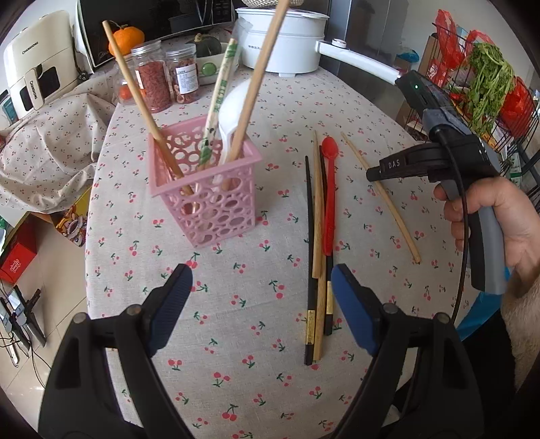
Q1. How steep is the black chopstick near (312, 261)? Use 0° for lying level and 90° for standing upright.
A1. 1°

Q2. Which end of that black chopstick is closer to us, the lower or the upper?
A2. the lower end

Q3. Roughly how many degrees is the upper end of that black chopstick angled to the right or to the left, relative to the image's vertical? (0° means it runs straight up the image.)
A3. to the left by 1°

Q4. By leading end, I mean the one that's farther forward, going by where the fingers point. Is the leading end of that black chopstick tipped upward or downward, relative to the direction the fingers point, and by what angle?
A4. upward by 41°

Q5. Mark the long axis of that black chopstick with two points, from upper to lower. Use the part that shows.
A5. (306, 155) and (308, 365)

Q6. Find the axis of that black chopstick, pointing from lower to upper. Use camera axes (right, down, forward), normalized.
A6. x=0.07, y=-0.85, z=0.53

